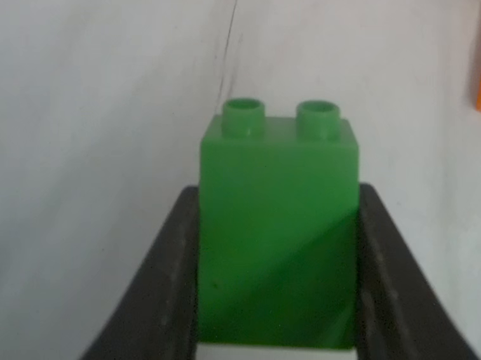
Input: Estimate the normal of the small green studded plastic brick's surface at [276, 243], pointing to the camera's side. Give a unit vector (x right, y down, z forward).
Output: (-0.10, 0.37, -0.92)
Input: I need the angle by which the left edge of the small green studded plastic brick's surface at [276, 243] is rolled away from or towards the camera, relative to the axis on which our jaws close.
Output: Away from the camera by 1°
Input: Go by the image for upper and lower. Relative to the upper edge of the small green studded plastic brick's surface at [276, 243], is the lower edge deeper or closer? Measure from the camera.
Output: Deeper
